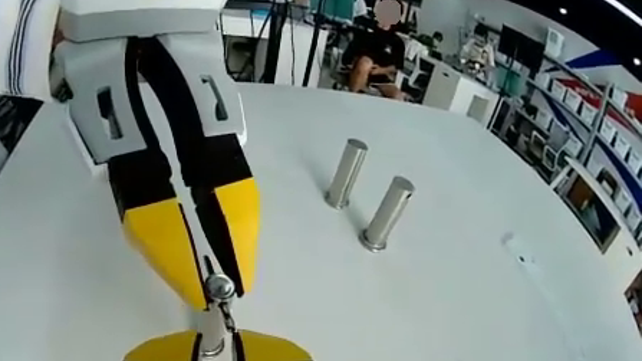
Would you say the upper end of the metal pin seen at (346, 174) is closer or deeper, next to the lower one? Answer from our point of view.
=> closer
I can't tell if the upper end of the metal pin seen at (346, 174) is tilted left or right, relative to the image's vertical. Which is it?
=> right
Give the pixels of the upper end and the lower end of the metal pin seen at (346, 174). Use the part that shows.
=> (359, 140) and (333, 207)
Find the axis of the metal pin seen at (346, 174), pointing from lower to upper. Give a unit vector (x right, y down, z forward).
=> x=0.30, y=-0.81, z=-0.50
